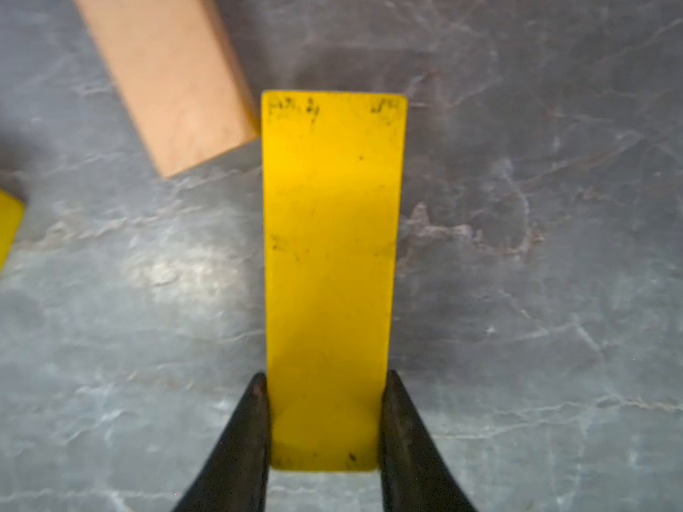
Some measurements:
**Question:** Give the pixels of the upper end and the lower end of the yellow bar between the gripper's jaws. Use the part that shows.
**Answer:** (339, 91) and (325, 472)

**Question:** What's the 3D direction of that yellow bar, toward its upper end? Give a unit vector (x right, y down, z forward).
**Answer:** x=0.05, y=-0.93, z=-0.35

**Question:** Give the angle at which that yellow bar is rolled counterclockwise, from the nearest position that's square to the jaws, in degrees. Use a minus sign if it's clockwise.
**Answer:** -1

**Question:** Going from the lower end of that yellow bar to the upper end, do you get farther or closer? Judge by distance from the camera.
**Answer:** closer

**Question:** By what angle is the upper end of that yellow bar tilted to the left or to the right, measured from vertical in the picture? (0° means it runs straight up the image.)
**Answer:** right by 2 degrees

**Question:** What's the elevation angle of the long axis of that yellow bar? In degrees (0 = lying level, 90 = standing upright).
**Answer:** 0 degrees

